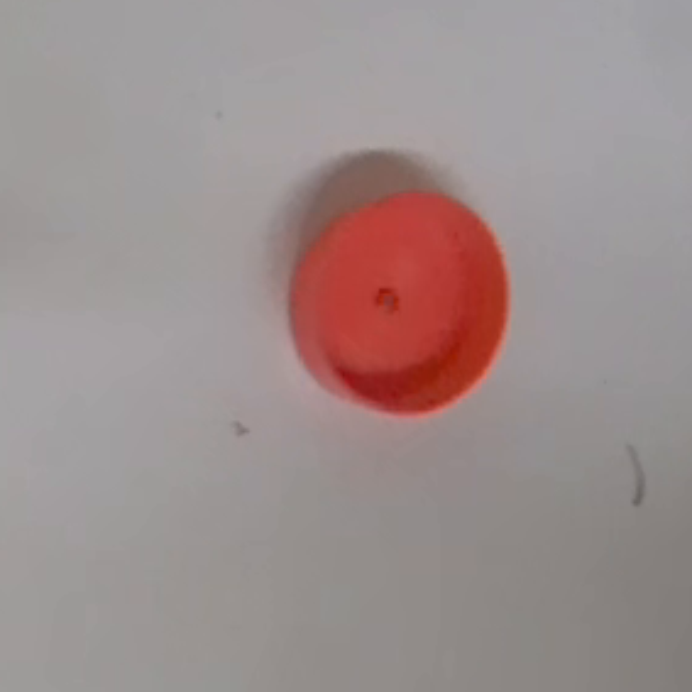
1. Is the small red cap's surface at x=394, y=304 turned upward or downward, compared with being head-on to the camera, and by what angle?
Downward by 1 degree
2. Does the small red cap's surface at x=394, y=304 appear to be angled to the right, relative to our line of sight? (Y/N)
Y
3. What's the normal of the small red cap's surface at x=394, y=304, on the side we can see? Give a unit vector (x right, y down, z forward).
[0.38, 0.04, -0.93]
